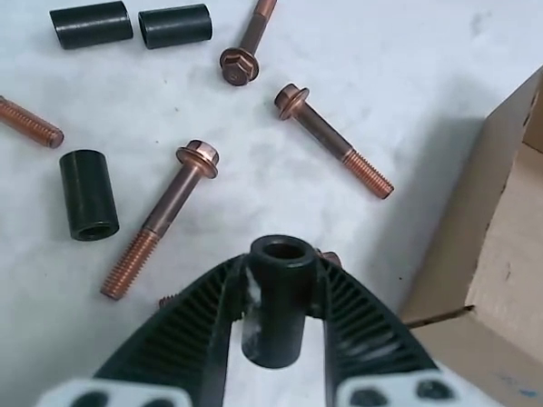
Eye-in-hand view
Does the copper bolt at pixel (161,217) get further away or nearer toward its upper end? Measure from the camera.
further away
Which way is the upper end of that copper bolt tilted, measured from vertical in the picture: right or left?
right
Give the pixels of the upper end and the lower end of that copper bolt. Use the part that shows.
(209,144) and (109,296)
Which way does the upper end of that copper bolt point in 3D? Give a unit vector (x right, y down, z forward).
[0.45, -0.82, 0.35]
